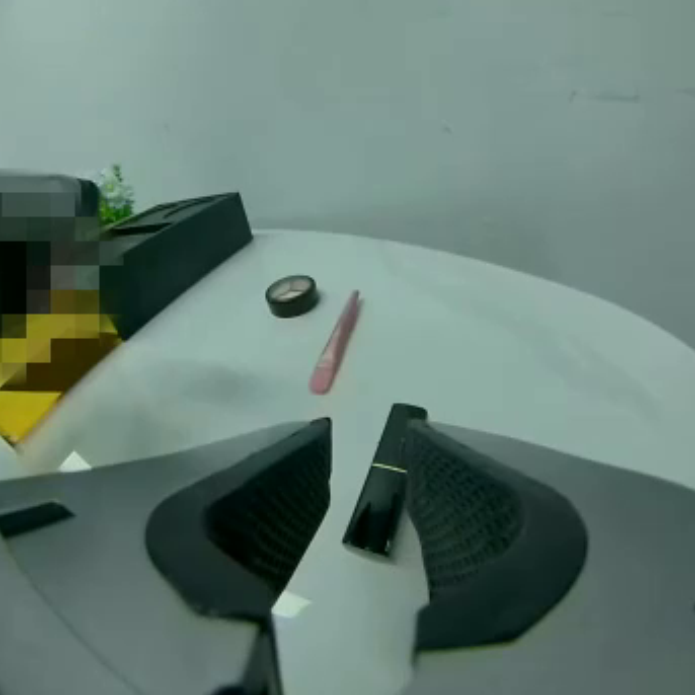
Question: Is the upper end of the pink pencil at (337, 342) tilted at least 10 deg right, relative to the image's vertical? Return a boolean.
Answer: true

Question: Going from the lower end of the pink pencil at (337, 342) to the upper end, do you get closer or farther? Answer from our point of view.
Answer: farther

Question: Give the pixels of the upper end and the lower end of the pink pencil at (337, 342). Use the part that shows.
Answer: (359, 291) and (314, 394)

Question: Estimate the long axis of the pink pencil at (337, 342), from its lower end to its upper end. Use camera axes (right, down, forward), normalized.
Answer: [0.28, -0.72, 0.64]

